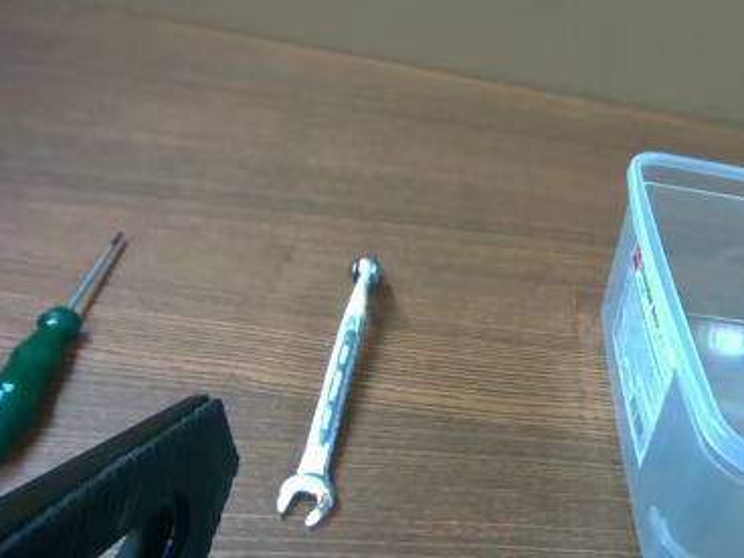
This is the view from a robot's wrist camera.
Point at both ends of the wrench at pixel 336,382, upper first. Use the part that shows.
370,255 and 299,525
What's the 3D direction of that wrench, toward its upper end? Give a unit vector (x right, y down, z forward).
x=0.16, y=-0.71, z=0.68
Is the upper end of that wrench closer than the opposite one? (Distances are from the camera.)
No
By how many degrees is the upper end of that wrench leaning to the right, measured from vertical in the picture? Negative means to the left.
15
